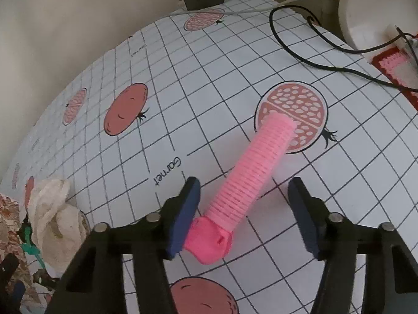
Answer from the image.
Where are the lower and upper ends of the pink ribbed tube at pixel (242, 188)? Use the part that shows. (194, 259) and (286, 114)
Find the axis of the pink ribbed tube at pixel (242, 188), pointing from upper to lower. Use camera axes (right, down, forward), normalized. x=-0.57, y=0.81, z=-0.15
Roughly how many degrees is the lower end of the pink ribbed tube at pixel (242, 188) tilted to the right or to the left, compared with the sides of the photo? 32° left
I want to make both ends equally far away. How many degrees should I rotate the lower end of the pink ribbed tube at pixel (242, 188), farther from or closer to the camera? turn it 7° farther from the camera
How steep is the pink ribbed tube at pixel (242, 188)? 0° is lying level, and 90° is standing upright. 1°
